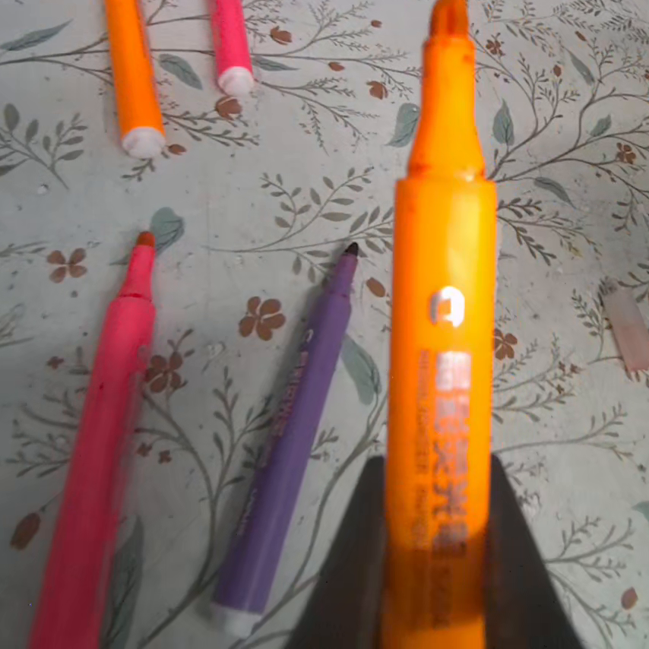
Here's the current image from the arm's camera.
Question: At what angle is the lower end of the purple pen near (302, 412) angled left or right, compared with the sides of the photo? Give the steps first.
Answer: Ends: lower (231, 635); upper (356, 243)
Result: 18° left

